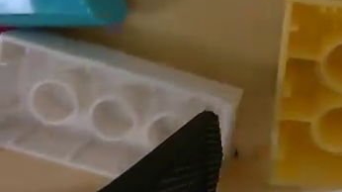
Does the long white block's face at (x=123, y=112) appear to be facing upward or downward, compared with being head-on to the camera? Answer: down
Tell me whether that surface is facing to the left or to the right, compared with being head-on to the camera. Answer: left
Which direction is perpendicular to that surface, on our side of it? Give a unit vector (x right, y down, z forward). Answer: (-0.35, 0.41, -0.84)
